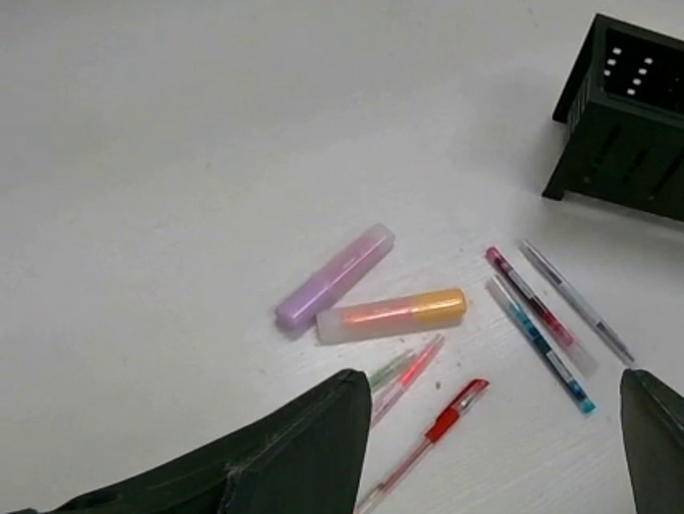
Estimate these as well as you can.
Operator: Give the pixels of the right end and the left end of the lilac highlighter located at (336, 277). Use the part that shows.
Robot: (390, 231) and (279, 326)
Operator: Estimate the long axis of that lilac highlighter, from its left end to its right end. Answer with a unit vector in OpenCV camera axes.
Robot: x=0.71, y=-0.61, z=0.35
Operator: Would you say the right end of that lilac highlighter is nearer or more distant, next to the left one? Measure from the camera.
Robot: More distant.
